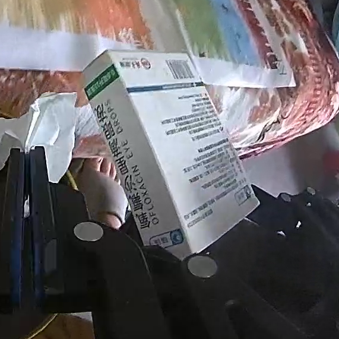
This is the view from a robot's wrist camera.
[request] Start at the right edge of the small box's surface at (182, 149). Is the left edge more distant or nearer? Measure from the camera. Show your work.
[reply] Normal (right, down, forward): (0.72, -0.33, -0.61)
Result: Nearer
